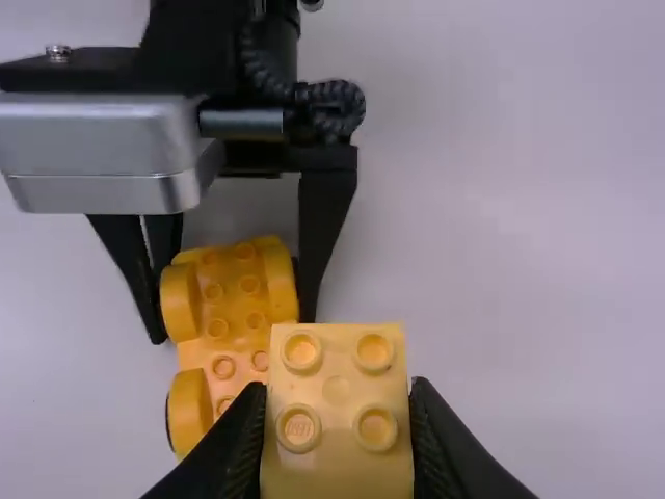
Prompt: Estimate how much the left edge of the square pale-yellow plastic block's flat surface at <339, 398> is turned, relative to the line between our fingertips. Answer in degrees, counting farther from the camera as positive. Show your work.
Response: Normal (right, down, forward): x=0.01, y=-0.49, z=-0.87
Line between the fingertips: x=1.00, y=-0.01, z=-0.01
Result: -2

